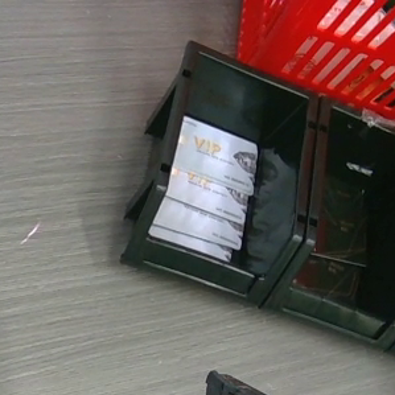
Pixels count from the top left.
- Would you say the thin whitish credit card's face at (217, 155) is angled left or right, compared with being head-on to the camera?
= right
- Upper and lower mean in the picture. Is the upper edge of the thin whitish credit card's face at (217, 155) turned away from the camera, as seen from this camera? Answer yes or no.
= yes
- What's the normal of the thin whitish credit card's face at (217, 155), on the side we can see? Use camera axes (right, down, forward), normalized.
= (0.43, -0.47, -0.77)
